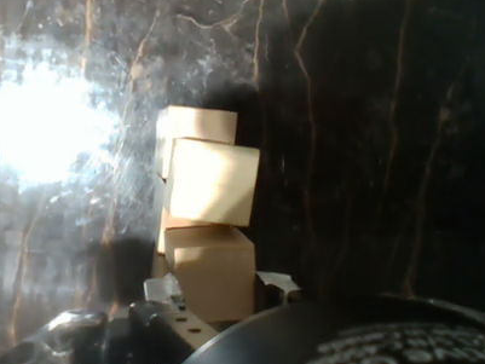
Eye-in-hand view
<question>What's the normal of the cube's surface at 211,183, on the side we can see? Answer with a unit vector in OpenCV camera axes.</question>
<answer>[0.19, 0.13, -0.97]</answer>
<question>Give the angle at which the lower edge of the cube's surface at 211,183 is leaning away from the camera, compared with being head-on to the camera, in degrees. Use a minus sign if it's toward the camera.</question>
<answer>8</answer>
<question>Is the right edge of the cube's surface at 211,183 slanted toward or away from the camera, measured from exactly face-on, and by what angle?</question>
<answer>away by 8°</answer>
